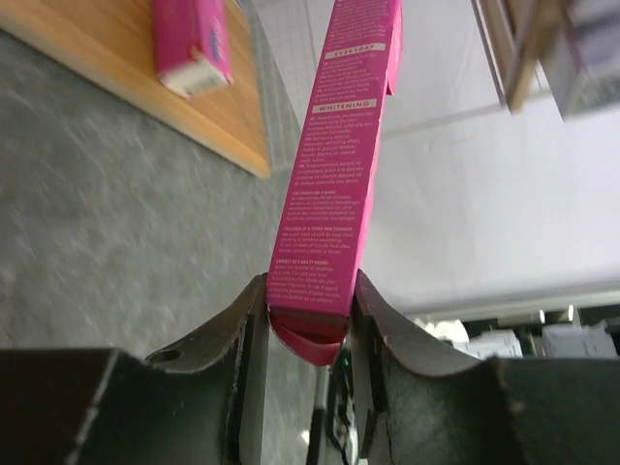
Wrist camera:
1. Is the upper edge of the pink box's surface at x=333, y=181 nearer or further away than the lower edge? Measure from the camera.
Further away
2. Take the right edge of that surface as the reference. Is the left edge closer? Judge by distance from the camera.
No
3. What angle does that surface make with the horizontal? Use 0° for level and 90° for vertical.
88 deg
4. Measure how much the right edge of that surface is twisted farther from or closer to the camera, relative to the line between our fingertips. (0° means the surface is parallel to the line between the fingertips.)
18 deg closer
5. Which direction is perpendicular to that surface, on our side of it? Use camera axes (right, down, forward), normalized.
(-0.32, -0.37, -0.87)
